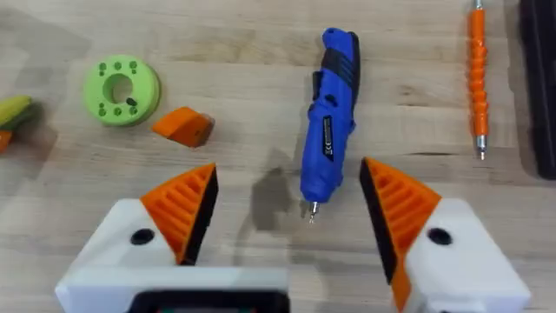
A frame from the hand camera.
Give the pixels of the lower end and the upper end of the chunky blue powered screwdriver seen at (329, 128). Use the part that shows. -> (310, 222) and (349, 30)
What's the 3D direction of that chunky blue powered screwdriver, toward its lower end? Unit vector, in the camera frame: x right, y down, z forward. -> [-0.21, 0.97, -0.12]
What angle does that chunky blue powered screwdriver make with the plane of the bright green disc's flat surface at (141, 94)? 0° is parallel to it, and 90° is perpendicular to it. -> 3 deg
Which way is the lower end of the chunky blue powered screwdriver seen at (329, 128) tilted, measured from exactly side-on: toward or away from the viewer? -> toward
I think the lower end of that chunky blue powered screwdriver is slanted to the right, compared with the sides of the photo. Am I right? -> no
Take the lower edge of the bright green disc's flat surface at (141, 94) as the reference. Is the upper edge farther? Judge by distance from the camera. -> yes
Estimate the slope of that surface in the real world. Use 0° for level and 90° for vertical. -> 1 deg
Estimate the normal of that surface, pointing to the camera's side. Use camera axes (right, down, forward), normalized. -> [-0.04, -0.09, -1.00]
